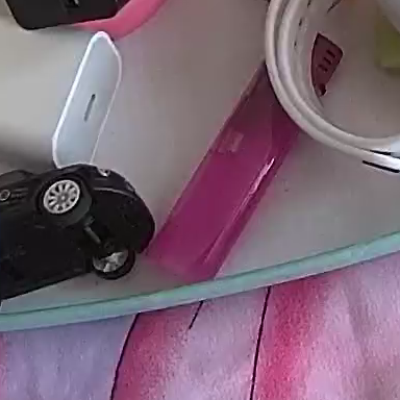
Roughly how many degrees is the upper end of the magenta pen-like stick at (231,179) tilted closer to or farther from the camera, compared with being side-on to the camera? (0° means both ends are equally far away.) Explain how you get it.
Ends: upper (287,81); lower (174,275)
Axis, lower to upper (right, down, forward): x=0.50, y=-0.86, z=0.12
Result: farther from the camera by 10°

